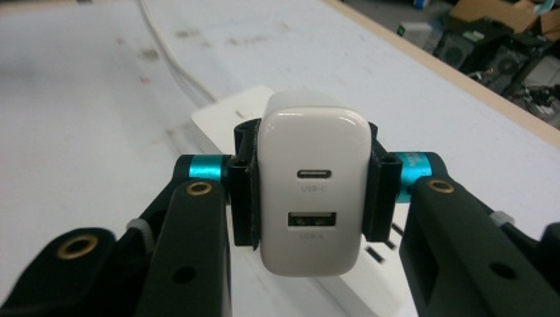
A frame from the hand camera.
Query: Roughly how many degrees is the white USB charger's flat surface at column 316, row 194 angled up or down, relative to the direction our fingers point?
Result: Up by 1 deg
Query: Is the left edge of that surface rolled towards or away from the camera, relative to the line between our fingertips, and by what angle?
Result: Towards by 1 deg
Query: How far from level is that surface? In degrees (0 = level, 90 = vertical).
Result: 59 deg
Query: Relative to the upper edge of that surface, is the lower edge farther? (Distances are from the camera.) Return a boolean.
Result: True
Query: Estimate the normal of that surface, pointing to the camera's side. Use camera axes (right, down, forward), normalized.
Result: (0.02, 0.30, -0.95)
